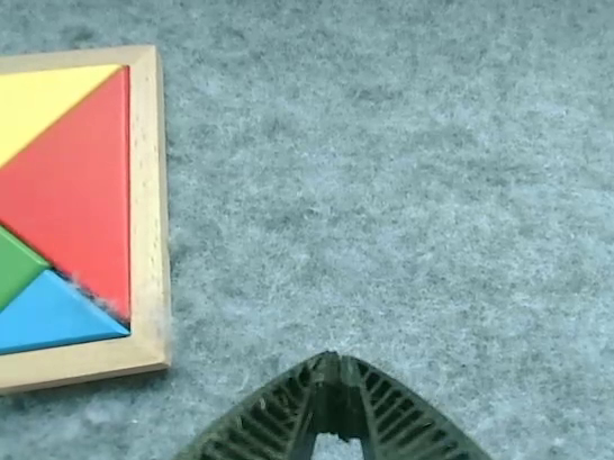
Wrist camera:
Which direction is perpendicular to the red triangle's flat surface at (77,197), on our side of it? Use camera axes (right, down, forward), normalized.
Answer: x=-0.02, y=-0.44, z=-0.90
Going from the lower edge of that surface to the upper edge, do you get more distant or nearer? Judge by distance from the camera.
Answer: More distant
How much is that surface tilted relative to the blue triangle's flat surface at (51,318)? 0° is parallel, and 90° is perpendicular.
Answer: 1°
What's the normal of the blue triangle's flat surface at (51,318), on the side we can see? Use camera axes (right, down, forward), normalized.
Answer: x=-0.05, y=-0.43, z=-0.90
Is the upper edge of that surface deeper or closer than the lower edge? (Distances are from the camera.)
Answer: Deeper
